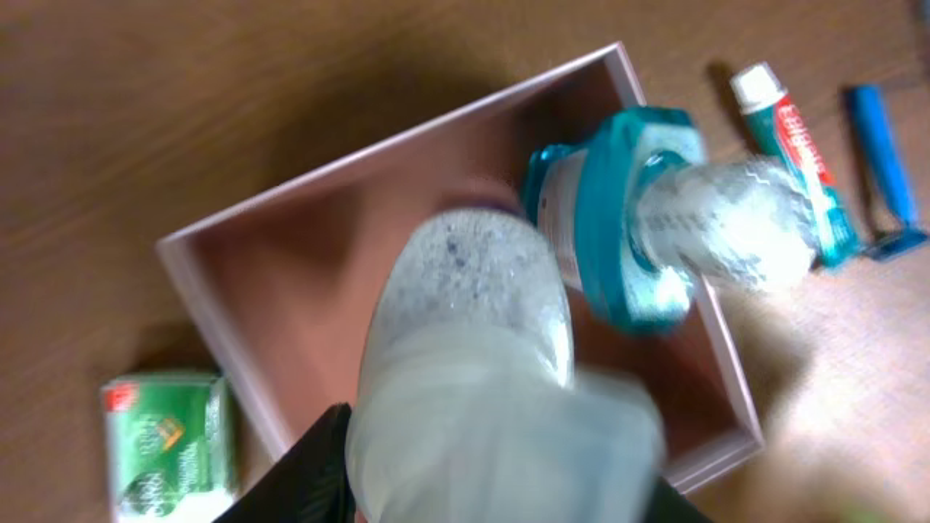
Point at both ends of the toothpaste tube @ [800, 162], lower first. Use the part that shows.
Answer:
[857, 260] and [745, 69]
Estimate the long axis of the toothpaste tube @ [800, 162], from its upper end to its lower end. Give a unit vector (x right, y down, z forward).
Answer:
[0.62, 0.76, 0.20]
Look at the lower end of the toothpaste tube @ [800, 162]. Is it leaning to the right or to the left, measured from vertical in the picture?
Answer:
Right.
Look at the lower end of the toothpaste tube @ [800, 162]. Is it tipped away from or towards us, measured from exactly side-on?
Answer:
Away.
